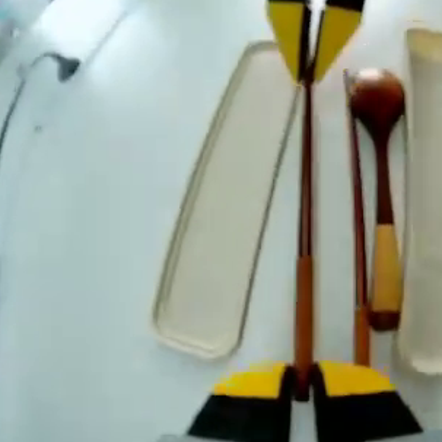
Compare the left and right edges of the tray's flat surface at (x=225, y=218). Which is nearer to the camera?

The right edge

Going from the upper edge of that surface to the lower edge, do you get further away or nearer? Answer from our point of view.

Nearer

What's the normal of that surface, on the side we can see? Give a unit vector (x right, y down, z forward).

[-0.34, -0.36, -0.87]

